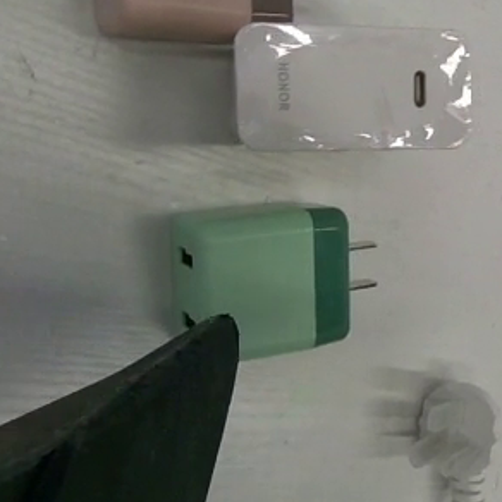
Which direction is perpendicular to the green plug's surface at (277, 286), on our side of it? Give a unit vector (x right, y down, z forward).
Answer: [0.38, 0.12, -0.92]
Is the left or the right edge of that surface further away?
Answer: The right edge
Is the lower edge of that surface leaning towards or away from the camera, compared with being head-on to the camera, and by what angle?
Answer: 10° away from the camera
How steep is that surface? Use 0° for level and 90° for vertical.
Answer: 3°
